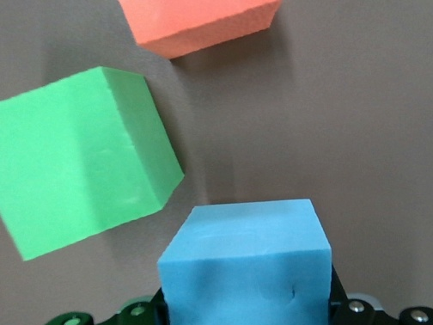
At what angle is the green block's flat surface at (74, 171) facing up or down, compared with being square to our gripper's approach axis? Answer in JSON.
{"direction": "down", "degrees": 3}
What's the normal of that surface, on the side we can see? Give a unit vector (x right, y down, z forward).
(-0.05, 0.19, -0.98)
